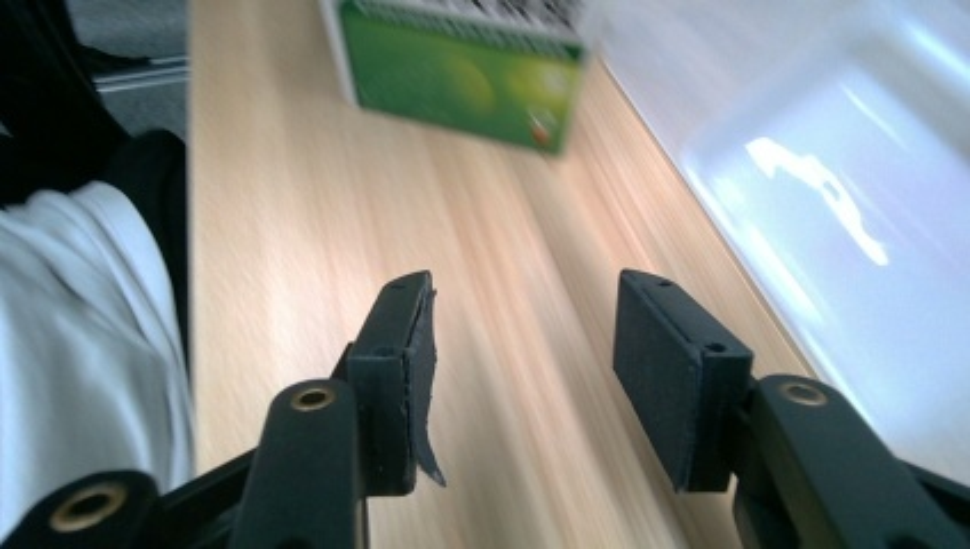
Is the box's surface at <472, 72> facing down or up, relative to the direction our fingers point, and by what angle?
32 degrees down
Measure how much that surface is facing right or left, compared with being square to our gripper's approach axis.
18 degrees left
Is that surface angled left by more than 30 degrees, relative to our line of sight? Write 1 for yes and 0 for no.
0
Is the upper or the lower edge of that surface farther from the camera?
the lower edge
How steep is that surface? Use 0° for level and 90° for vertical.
81 degrees
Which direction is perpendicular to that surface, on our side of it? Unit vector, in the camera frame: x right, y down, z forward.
x=-0.27, y=0.73, z=-0.62
